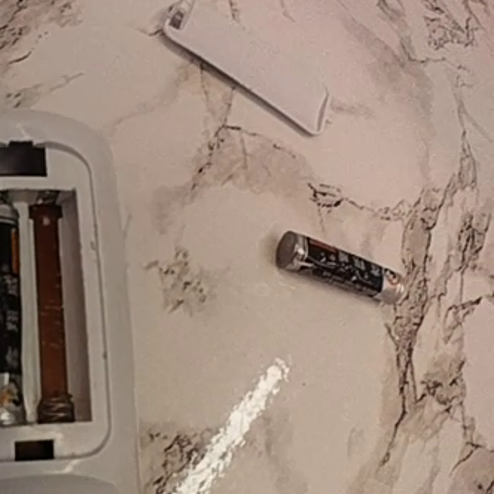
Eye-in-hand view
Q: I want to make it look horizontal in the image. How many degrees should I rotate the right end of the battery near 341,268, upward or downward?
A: turn it upward by 21°
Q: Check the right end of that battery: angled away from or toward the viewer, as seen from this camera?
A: away from the viewer
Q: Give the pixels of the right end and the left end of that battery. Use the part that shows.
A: 403,293 and 278,245
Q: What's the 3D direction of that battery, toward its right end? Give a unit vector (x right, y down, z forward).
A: (0.87, 0.28, 0.41)
